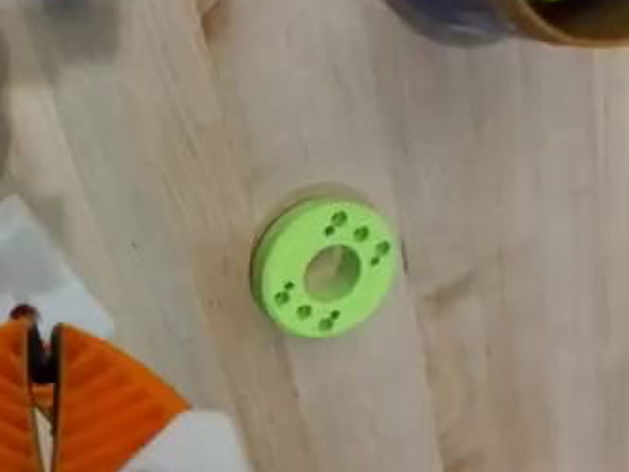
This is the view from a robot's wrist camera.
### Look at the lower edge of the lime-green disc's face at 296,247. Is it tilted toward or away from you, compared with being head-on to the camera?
Away.

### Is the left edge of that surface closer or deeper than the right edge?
Closer.

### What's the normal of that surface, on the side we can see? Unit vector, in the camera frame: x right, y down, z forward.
x=0.49, y=0.27, z=-0.83

